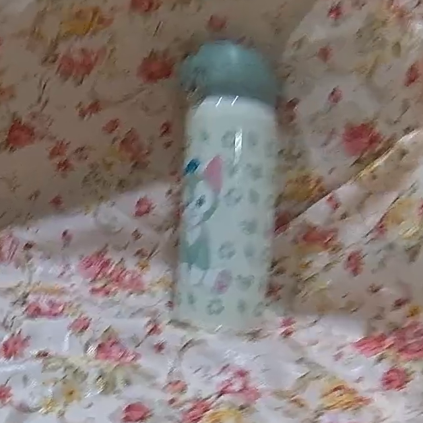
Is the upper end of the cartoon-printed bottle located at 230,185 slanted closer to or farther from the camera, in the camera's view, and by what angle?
farther by 7°
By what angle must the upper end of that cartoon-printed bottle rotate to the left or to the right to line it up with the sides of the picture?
turn it left by 3°
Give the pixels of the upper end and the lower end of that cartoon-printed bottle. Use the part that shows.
229,42 and 216,329
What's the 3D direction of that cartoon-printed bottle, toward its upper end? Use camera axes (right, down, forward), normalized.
(0.09, -0.99, 0.06)
